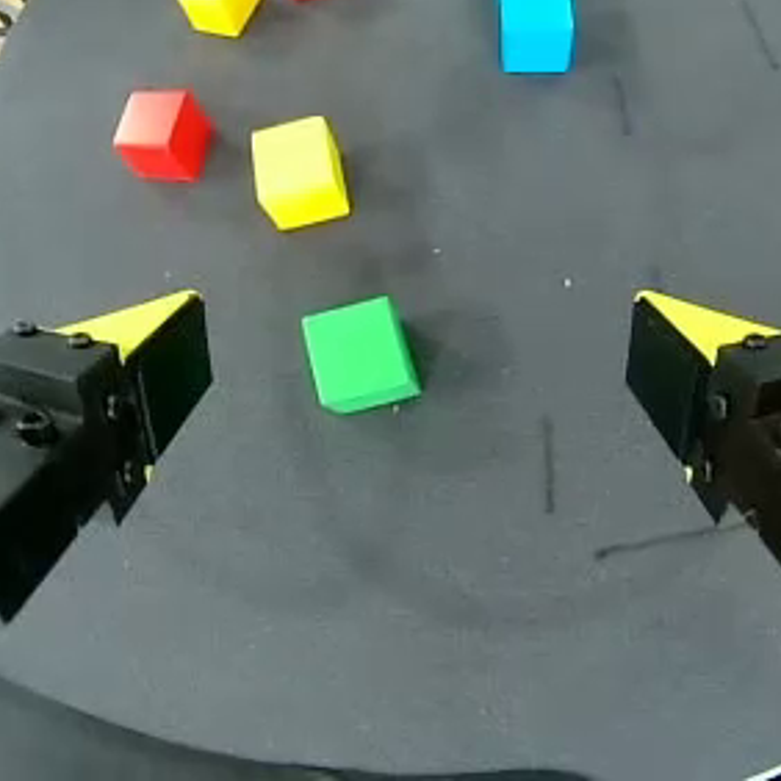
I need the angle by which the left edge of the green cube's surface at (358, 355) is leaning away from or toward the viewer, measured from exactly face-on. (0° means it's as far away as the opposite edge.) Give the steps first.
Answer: Normal (right, down, forward): [-0.16, -0.11, -0.98]
Result: 12° away
